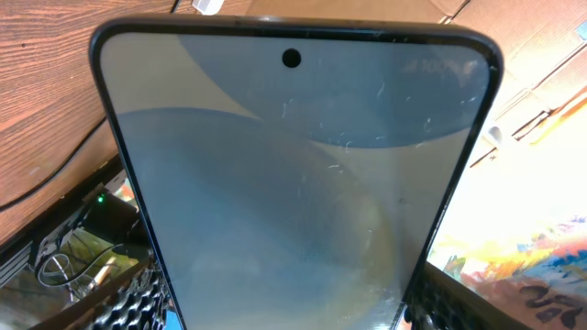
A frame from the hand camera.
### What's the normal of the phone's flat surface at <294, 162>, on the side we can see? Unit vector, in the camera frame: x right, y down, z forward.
[-0.04, 0.49, -0.87]

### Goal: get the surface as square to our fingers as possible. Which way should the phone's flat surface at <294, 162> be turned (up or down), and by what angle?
Turn it 3 degrees up.

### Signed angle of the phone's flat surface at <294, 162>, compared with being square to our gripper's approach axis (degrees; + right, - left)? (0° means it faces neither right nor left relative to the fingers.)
-2

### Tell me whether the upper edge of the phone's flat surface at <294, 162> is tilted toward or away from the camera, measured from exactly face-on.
Toward.

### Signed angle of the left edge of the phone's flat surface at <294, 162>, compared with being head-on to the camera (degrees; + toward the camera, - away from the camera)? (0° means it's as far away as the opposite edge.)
-2

